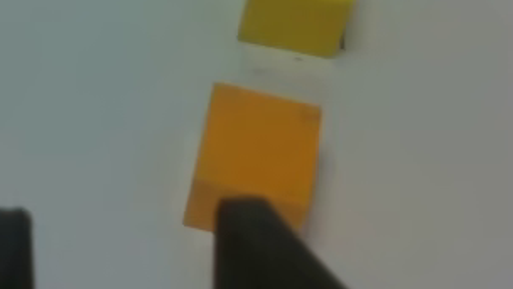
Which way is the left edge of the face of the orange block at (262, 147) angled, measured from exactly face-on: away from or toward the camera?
Toward the camera.

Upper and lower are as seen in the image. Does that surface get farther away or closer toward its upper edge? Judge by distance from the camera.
Farther away.

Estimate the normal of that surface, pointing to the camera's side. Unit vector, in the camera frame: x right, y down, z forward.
[0.17, -0.47, -0.87]

